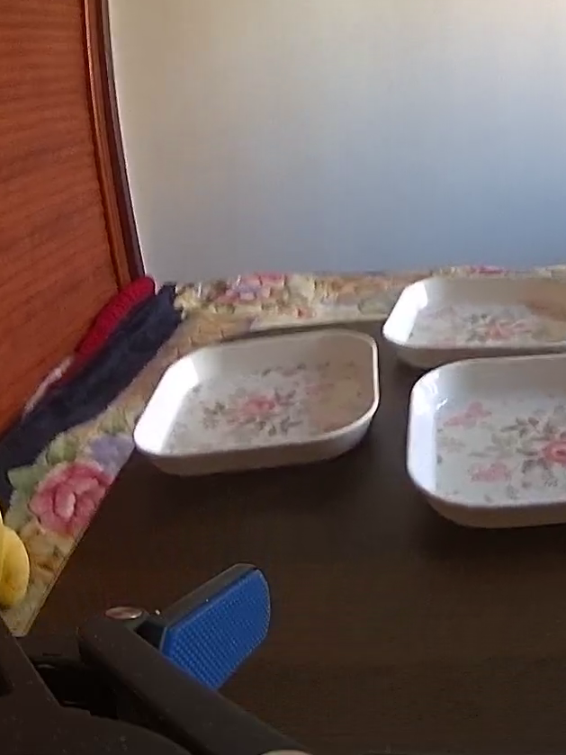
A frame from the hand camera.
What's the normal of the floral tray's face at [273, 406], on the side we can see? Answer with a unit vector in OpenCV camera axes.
x=-0.17, y=-0.89, z=-0.43
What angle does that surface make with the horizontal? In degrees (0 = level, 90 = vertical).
1 degree
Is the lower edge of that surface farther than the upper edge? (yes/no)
no
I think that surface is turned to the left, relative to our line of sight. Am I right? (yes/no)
yes
